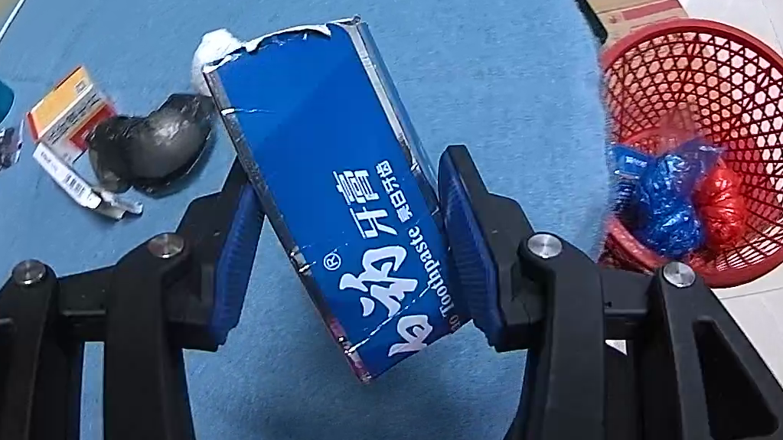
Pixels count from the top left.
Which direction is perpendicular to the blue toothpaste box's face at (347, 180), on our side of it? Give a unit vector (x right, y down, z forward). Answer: [0.37, 0.12, -0.92]
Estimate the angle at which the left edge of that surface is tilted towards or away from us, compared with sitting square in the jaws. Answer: 16° towards us
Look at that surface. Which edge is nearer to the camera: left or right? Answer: the left edge
